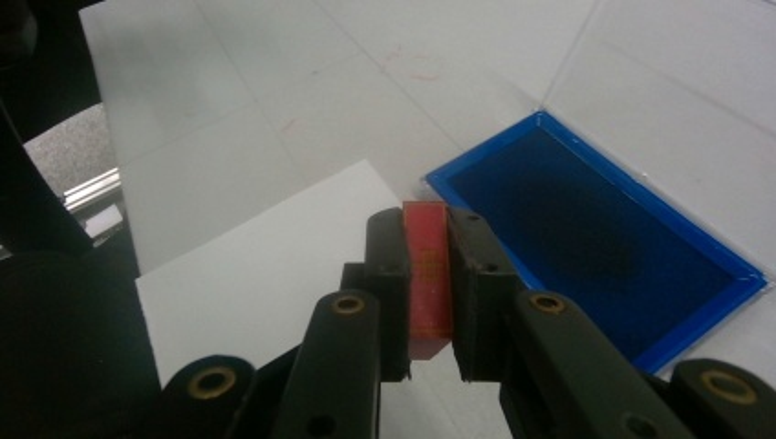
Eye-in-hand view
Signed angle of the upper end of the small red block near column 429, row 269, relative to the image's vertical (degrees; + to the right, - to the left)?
-3

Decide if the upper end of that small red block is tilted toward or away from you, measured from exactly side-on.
Away from me

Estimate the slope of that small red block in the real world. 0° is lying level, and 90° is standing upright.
0 deg

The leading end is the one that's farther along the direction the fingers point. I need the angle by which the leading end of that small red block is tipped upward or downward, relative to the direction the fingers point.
Upward by 40 deg

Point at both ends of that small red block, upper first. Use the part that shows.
column 426, row 201 and column 433, row 341

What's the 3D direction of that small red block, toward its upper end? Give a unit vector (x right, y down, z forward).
(0.01, -0.85, 0.53)

